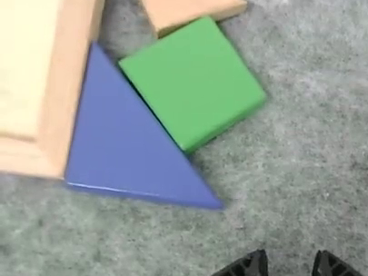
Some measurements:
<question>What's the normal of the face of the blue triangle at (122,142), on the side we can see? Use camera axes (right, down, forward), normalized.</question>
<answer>(-0.03, -0.30, -0.95)</answer>
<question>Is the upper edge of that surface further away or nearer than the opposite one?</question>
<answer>further away</answer>
